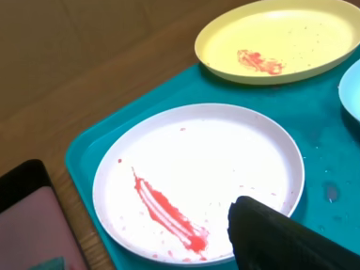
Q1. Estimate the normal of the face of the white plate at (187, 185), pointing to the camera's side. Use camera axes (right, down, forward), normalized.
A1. (-0.24, -0.72, -0.65)

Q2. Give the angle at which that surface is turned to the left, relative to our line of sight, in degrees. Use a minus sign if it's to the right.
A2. 16

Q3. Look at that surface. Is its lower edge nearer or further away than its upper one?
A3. Nearer

